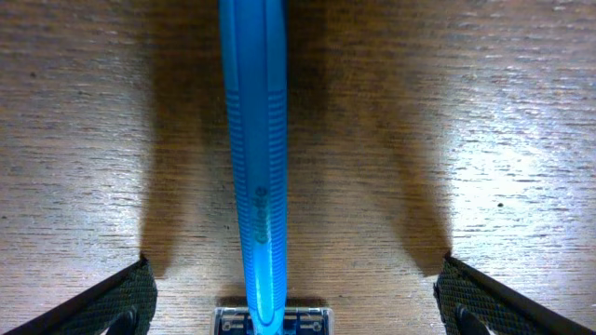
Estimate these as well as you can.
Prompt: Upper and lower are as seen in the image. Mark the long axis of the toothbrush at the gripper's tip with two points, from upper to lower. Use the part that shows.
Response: (249, 0) and (272, 334)

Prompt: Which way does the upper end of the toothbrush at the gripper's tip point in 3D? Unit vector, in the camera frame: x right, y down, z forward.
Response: (0.00, -0.86, -0.50)

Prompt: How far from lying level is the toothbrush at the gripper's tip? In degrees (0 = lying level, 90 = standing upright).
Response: 5°.

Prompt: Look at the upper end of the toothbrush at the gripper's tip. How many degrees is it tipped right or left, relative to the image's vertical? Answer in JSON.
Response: {"direction": "left", "degrees": 4}

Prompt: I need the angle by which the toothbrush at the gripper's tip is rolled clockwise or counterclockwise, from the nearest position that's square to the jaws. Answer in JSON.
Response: {"direction": "none", "degrees": 0}

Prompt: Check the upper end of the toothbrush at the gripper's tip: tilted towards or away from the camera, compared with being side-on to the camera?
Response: Towards.

